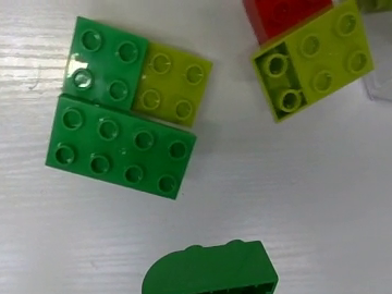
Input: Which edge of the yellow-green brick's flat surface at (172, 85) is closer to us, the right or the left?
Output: left
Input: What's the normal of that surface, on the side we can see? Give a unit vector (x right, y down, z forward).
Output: x=0.26, y=0.18, z=-0.95
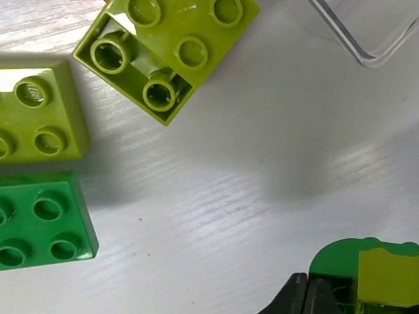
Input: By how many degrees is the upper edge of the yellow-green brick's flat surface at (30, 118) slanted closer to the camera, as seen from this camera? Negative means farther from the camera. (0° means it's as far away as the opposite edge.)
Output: 17
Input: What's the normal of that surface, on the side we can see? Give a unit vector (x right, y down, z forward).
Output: x=0.11, y=0.34, z=-0.94
